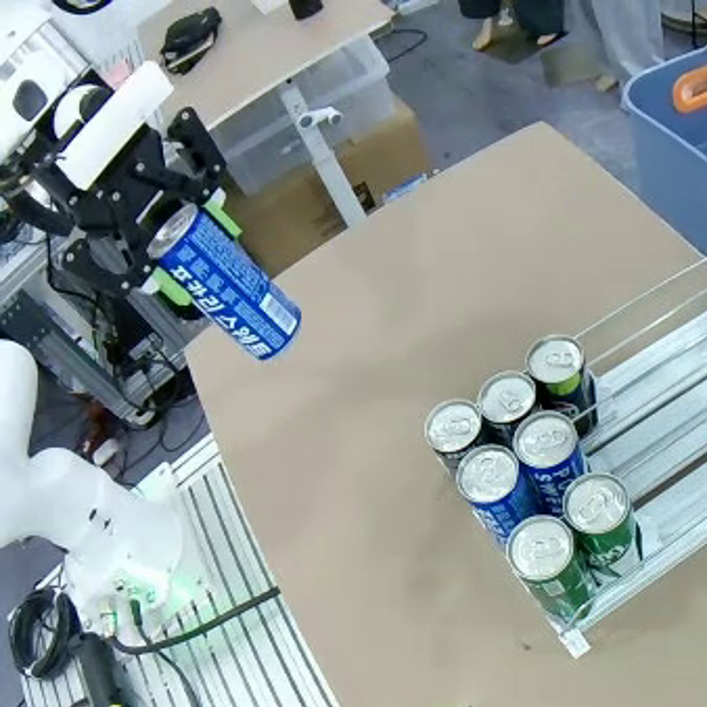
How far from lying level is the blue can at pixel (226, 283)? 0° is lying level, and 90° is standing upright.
75°
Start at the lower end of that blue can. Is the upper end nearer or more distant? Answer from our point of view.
nearer
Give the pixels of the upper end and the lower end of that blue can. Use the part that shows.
(167, 221) and (286, 345)
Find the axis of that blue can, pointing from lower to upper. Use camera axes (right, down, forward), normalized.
[-0.58, -0.61, -0.54]
